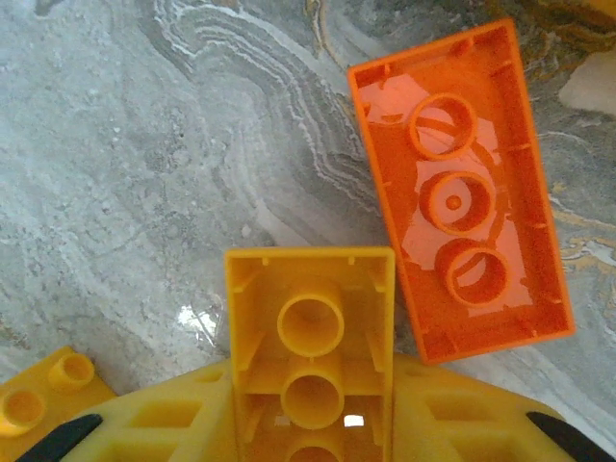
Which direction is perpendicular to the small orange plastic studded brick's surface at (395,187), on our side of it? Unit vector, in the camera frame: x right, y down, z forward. x=-0.12, y=0.14, z=-0.98
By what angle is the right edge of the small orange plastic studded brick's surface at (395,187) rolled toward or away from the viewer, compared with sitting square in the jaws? Toward by 6 degrees
